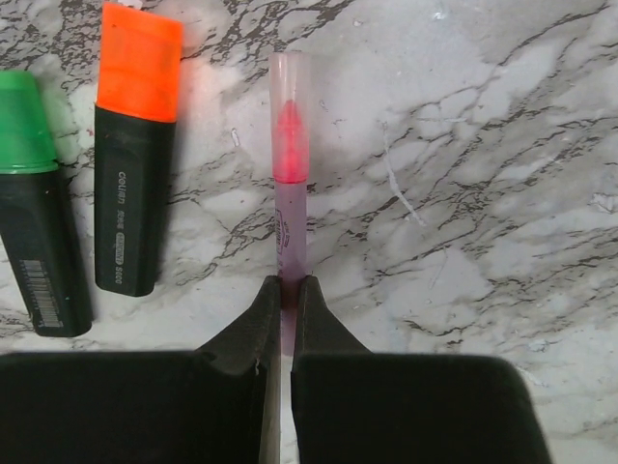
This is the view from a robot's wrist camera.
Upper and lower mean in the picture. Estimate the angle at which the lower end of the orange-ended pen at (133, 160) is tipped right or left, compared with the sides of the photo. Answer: left by 5°
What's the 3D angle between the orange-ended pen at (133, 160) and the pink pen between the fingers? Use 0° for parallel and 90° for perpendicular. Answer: 14°
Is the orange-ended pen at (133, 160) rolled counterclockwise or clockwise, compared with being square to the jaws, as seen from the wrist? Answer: clockwise
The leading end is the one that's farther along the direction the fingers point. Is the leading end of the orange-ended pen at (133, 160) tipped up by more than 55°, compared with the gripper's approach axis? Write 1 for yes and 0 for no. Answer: 1
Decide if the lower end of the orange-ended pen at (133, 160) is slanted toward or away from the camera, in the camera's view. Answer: away
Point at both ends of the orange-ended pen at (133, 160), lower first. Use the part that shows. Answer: (123, 295) and (145, 12)
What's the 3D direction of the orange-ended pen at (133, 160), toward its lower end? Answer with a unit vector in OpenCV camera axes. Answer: x=-0.25, y=0.89, z=0.37
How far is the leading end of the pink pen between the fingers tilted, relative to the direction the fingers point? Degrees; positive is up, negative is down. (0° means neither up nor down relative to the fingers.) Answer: 62
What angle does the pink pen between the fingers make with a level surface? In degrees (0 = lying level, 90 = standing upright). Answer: 2°
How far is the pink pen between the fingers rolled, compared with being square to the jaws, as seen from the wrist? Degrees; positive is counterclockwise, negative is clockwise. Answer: -1
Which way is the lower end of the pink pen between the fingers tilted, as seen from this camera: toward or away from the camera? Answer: away
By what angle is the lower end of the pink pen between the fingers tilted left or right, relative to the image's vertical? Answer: 0°
